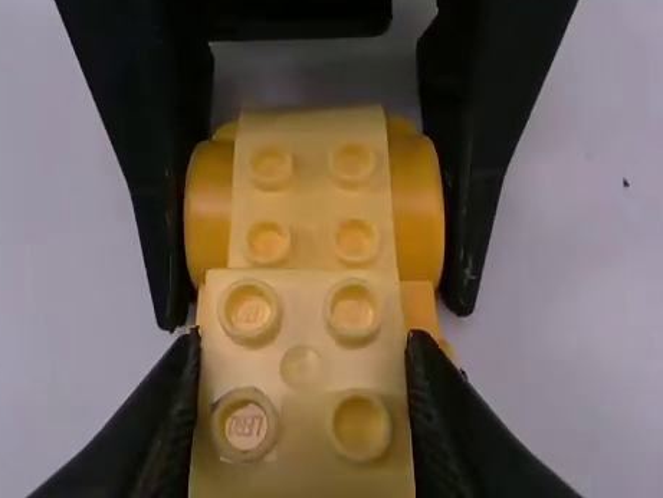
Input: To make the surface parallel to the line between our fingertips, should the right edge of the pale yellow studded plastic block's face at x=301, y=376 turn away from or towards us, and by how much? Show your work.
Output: Normal (right, down, forward): x=0.02, y=-0.35, z=-0.94
Line between the fingertips: x=1.00, y=-0.01, z=0.04
Result: Turn it away from us by 1°
